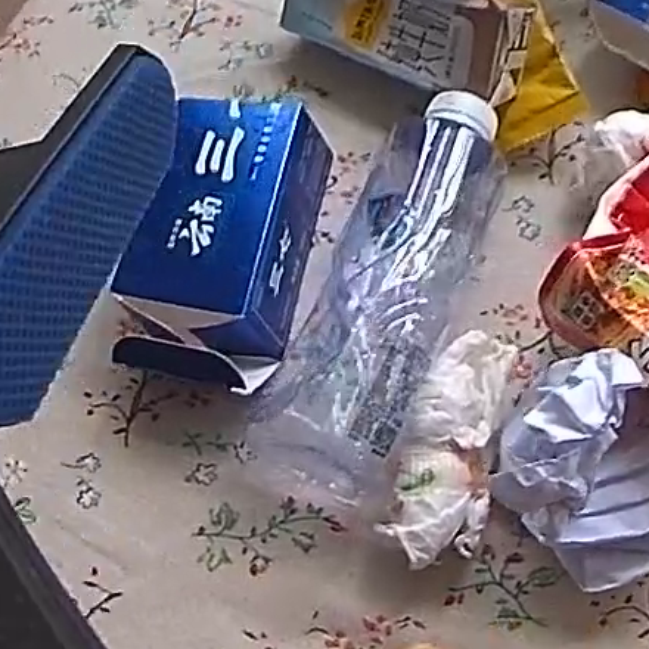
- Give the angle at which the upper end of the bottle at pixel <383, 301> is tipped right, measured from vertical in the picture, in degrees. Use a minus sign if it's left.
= 25
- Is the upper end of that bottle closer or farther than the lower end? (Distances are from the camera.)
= farther
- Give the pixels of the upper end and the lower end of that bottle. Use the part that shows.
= <477, 95> and <289, 501>
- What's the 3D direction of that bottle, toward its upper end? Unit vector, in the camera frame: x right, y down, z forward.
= x=0.41, y=-0.82, z=0.40
